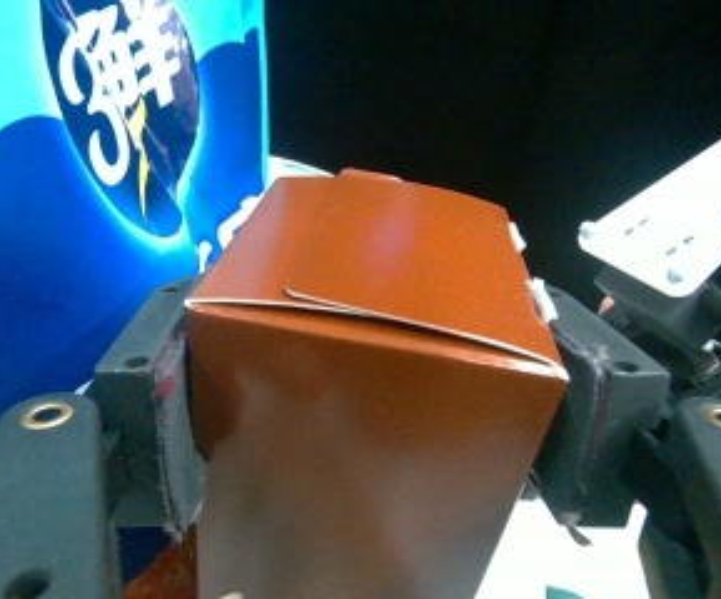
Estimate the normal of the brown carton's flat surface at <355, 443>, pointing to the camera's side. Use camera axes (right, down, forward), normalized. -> x=-0.03, y=0.45, z=-0.89
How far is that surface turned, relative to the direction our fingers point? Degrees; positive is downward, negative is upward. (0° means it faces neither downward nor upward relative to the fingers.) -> 9
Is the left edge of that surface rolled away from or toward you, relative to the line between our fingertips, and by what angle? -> away from me by 7°
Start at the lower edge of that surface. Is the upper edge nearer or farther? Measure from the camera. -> nearer
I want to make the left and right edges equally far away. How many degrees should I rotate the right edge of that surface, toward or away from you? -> turn it away from me by 4°
